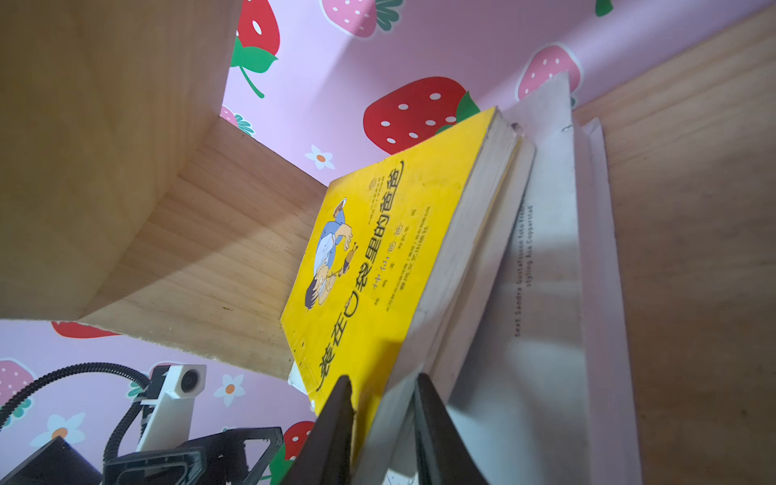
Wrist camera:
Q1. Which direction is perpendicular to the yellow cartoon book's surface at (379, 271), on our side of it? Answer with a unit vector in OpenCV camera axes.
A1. [-0.78, -0.44, -0.45]

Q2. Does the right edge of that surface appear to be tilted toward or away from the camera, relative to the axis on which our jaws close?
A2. Toward the camera

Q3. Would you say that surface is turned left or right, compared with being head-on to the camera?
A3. Left

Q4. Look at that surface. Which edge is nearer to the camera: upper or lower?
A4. The lower edge

